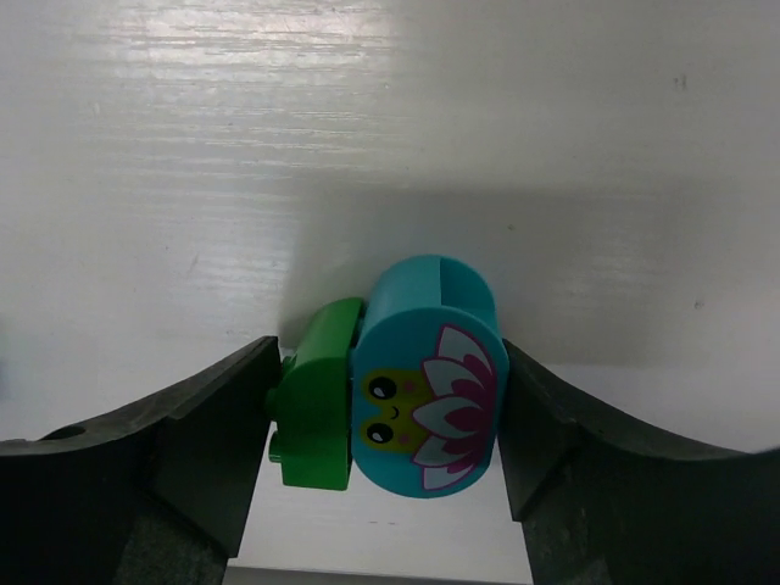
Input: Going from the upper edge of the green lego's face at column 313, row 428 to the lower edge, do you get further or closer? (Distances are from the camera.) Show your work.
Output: Normal (right, down, forward): (-0.13, 0.34, -0.93)
Result: further
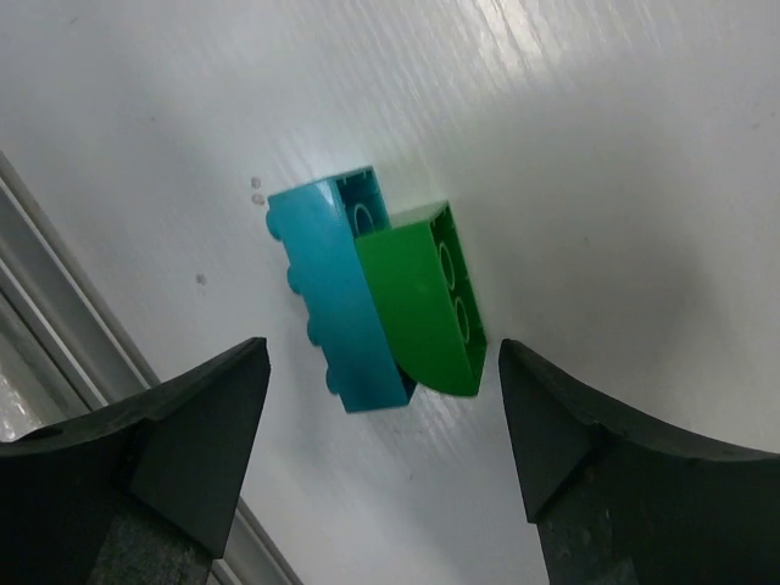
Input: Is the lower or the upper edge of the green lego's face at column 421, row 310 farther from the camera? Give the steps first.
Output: Normal (right, down, forward): (-0.25, 0.32, -0.91)
Result: the lower edge
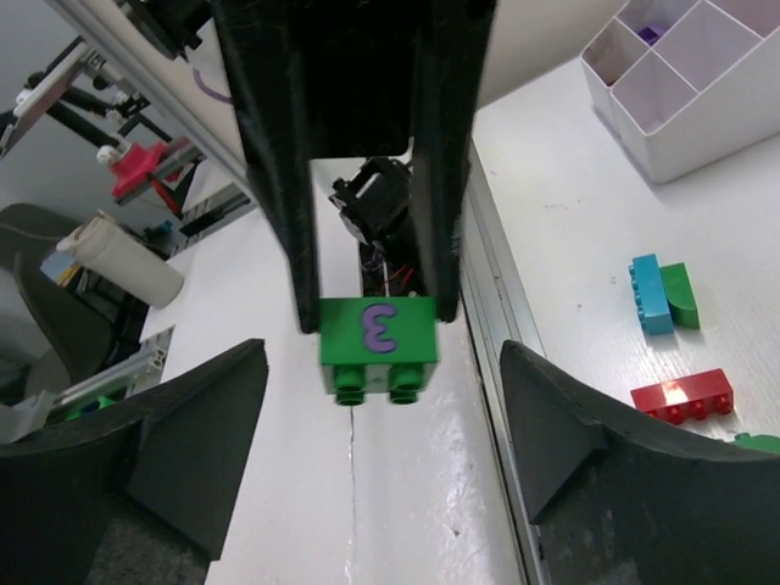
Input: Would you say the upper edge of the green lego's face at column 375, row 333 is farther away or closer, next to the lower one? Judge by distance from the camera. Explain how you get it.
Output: Normal (right, down, forward): (0.05, -0.36, -0.93)
Result: farther away
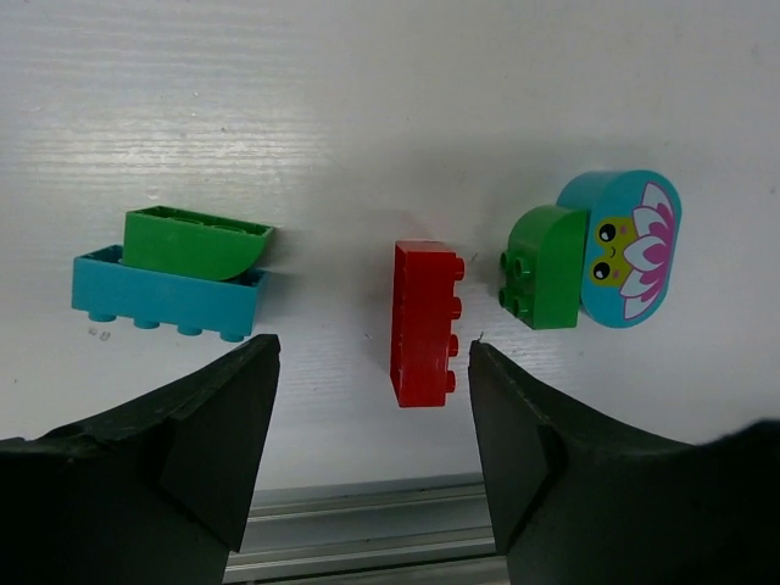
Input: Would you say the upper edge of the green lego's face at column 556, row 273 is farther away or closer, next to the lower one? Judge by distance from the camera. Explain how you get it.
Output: Normal (right, down, forward): (0.11, 0.23, -0.97)
Result: closer
